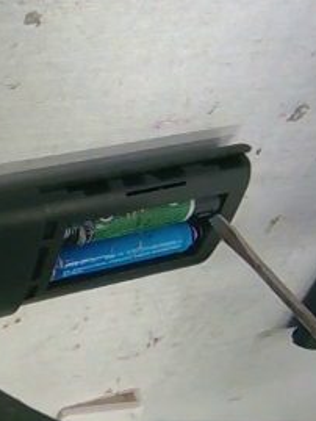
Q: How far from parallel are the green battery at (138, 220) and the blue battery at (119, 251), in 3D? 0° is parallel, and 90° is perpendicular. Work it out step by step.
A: Ends: left (64, 237); right (220, 203)
Axis, right to left (right, down, forward): [-0.71, 0.17, -0.68]
Other ends: right (197, 233); left (47, 267)
Other axis, left to right: [0.71, -0.17, 0.69]
Result: 1°.
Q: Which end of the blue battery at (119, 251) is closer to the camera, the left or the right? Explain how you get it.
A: Ends: right (197, 233); left (47, 267)
Axis, left to right (right, down, forward): [0.71, -0.17, 0.69]
Result: The left end.
